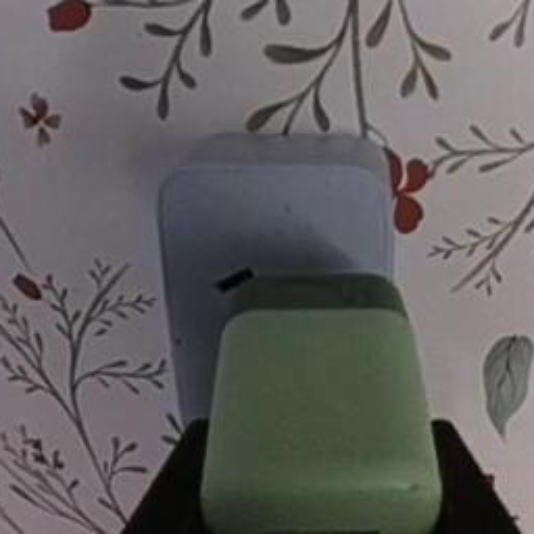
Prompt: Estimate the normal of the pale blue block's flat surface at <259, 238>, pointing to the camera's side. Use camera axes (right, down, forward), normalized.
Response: (-0.16, 0.39, -0.91)

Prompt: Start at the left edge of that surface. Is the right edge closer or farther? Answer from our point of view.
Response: Closer.

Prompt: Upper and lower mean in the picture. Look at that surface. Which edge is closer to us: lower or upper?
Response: The upper edge.

